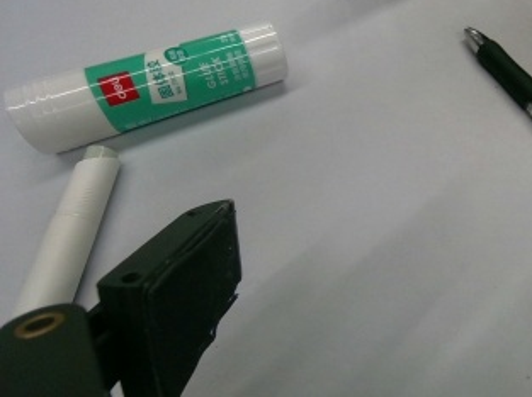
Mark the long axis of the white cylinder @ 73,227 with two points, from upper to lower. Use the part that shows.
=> 104,147 and 38,316
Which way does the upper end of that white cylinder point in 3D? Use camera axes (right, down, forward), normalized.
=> (0.12, -0.90, 0.42)
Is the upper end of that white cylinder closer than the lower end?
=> no
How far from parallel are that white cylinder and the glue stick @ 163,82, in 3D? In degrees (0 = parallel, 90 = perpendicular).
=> 59 degrees
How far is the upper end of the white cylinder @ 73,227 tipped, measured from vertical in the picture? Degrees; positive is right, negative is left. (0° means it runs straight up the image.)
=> 22
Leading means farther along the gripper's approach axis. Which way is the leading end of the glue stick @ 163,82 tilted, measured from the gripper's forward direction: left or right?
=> right
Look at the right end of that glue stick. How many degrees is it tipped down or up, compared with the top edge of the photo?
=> 18 degrees up
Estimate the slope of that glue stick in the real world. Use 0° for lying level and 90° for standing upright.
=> 1 degree
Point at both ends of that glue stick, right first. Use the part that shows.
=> 279,44 and 18,130
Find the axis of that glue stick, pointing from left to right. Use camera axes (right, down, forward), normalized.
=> (0.91, -0.42, 0.06)
